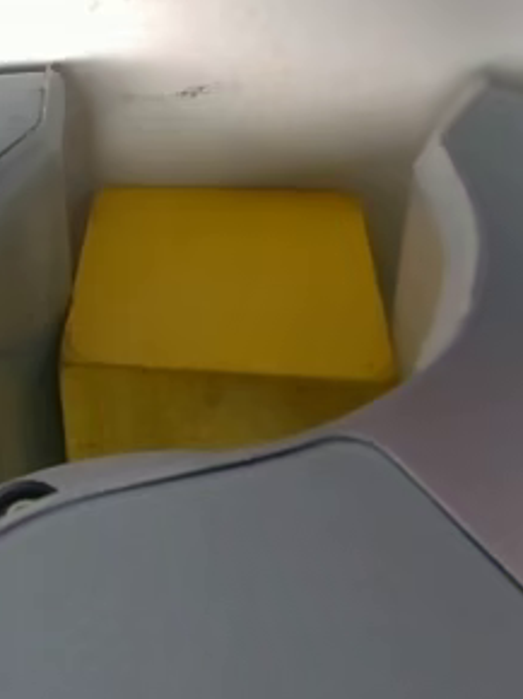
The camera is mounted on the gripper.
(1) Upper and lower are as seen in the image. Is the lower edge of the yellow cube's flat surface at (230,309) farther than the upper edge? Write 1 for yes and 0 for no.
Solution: 0
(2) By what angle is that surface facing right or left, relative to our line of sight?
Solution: 5° right
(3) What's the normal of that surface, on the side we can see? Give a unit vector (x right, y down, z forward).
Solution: x=0.08, y=-0.65, z=-0.75
